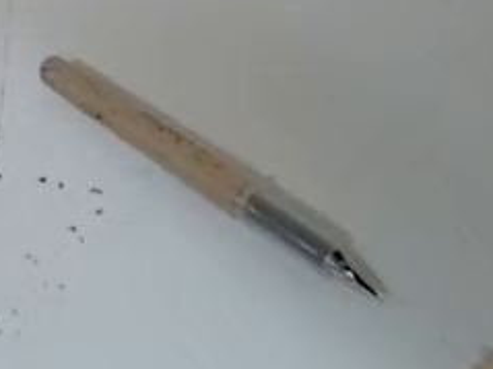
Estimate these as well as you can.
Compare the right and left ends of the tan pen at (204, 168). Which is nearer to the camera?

right

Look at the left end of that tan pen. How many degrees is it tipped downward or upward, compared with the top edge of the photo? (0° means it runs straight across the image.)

up by 33 degrees

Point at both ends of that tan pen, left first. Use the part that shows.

(43, 61) and (385, 287)

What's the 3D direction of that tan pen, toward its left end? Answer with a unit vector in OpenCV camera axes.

[-0.78, -0.47, 0.42]

